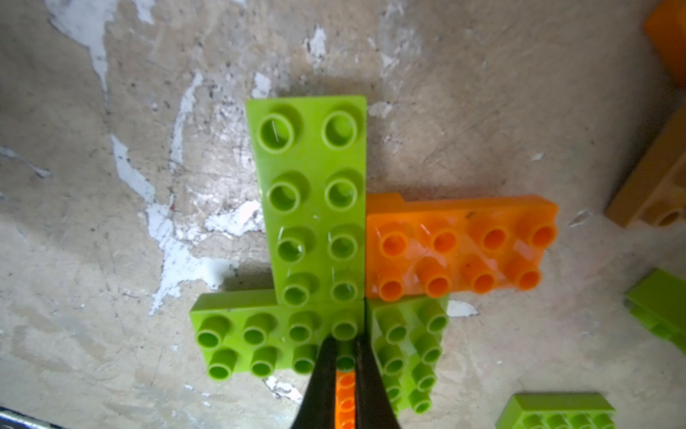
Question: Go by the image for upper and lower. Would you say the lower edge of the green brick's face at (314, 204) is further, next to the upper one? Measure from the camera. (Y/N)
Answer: Y

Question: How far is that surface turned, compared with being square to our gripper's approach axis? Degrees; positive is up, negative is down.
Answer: 3

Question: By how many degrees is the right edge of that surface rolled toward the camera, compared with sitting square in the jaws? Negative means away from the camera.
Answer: -5

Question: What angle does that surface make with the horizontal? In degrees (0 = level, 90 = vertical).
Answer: 1 degree.

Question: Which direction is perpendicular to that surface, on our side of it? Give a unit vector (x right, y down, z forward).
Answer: [0.09, 0.39, -0.92]

